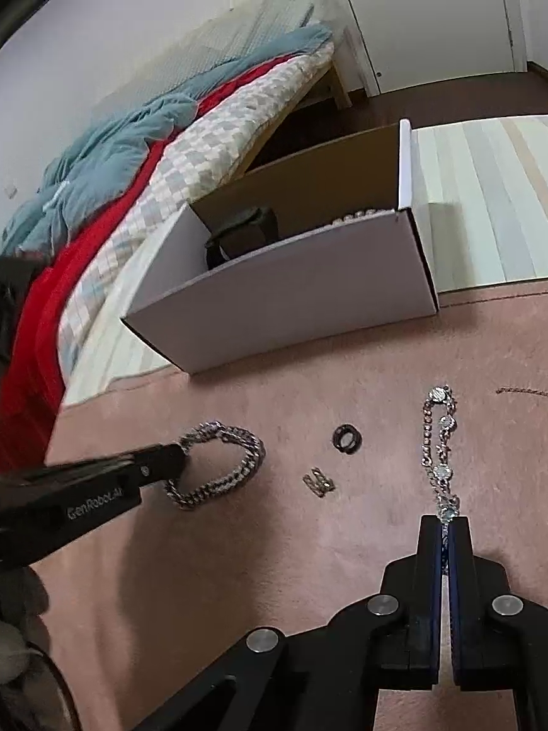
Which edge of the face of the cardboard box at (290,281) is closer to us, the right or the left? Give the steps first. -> Normal (right, down, forward): [-0.13, 0.83, -0.54]
Result: The right edge
